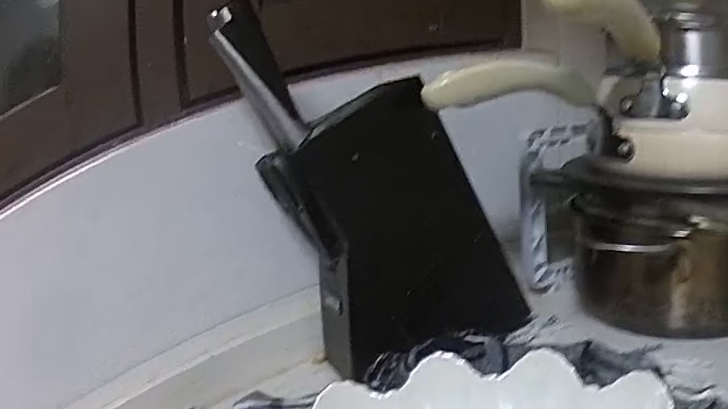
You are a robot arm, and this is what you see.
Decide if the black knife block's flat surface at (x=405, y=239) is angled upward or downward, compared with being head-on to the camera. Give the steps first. Normal (right, down, forward): [0.30, 0.10, -0.95]
Result: downward
